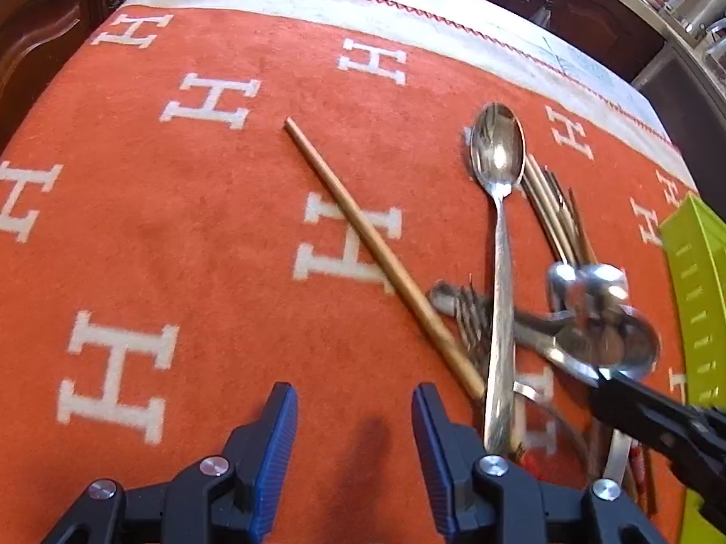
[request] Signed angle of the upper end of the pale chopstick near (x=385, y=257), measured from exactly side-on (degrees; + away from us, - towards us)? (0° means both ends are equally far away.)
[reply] 14
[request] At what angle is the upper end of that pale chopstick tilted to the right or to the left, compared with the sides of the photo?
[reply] 35° to the left
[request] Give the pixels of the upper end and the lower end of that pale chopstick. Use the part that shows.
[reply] (x=284, y=120) and (x=482, y=398)
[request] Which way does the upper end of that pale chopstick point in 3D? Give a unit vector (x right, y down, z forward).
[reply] x=-0.56, y=-0.81, z=0.21
